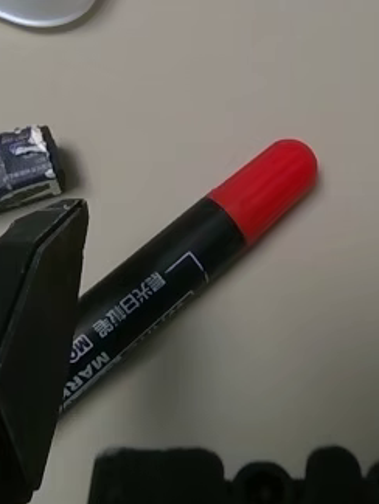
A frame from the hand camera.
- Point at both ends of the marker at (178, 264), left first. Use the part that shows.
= (42, 392) and (305, 145)
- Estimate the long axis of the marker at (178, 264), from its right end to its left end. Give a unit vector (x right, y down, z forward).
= (-0.71, 0.67, -0.22)
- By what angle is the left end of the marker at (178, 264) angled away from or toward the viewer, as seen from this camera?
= 12° toward
